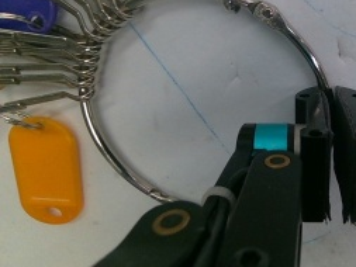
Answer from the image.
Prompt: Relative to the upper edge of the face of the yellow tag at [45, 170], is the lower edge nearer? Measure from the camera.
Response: no

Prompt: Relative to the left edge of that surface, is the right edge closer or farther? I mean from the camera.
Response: closer

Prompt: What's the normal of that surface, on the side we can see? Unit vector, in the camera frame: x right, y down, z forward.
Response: [-0.26, 0.44, -0.86]

